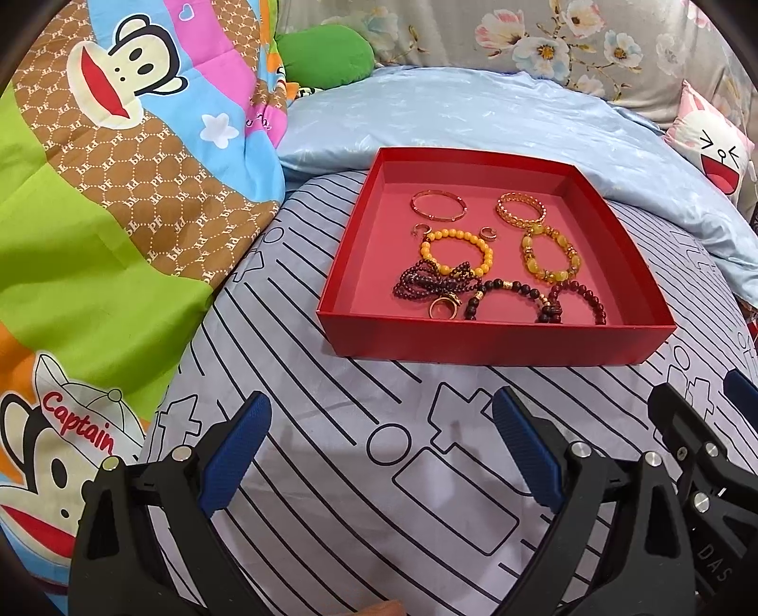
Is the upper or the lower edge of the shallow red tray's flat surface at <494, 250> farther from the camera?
the upper edge
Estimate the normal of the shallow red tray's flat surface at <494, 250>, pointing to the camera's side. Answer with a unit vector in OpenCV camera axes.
[-0.11, -0.61, -0.78]
